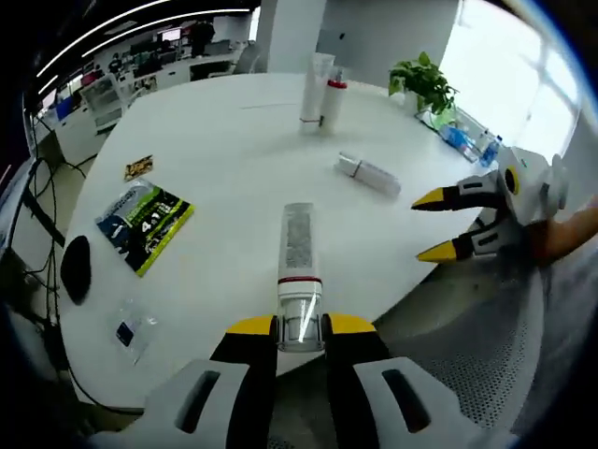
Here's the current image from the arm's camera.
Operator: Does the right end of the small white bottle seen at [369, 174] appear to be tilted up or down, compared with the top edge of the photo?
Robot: down
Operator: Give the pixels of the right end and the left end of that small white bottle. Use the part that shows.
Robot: [400, 190] and [337, 159]
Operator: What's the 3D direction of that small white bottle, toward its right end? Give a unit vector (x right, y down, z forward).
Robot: [0.87, 0.46, -0.19]
